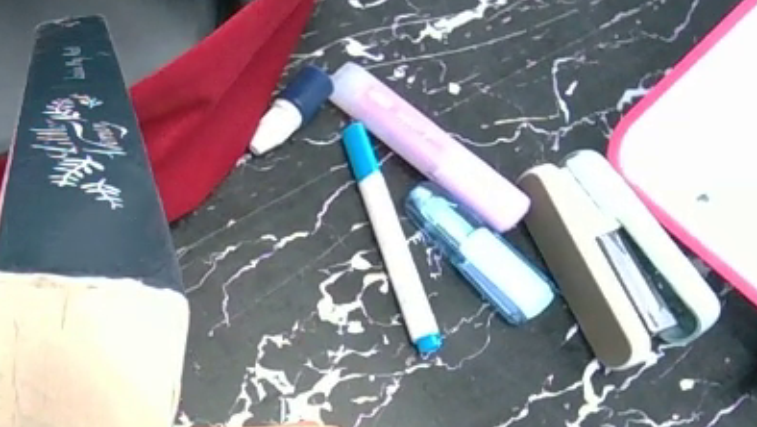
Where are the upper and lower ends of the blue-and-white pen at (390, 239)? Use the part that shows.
(349, 123) and (430, 353)

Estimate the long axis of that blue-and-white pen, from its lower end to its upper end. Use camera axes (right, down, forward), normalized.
(-0.32, -0.88, 0.35)

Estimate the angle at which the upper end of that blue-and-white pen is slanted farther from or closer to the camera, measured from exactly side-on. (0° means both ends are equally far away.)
19° farther from the camera

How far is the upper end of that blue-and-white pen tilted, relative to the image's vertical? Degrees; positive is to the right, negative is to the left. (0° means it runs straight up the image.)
-19

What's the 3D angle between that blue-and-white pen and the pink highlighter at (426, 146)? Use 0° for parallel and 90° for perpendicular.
31°

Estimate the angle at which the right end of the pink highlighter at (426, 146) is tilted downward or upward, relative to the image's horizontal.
38° downward

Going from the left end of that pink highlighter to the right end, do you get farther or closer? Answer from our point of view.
closer

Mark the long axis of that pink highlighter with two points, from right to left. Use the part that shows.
(520, 221) and (334, 73)

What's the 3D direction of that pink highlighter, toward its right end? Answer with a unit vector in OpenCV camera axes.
(0.75, 0.64, -0.14)

